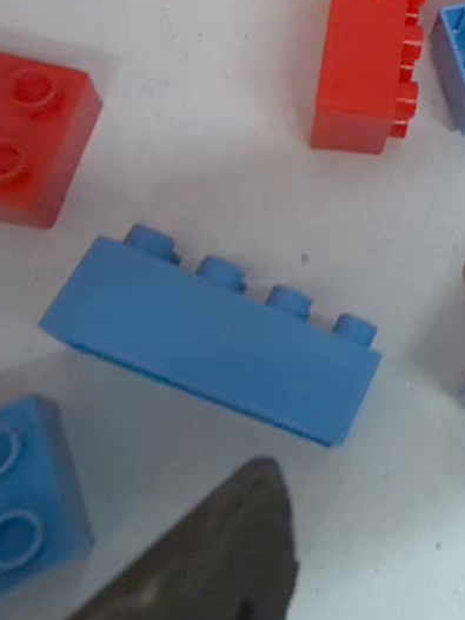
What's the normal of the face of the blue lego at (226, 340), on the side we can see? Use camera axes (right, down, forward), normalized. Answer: (-0.06, -0.13, -0.99)
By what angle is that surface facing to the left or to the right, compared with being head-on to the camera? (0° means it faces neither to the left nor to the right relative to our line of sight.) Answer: 4° to the left
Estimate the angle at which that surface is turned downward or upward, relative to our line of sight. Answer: 6° upward
